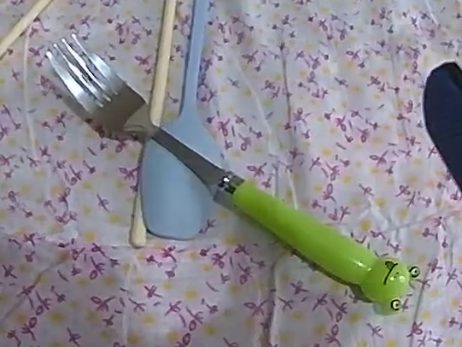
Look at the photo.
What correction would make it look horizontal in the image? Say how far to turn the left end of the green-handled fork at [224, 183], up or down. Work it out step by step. Ends: left [46, 51]; right [414, 292]
Result: turn it 33° down
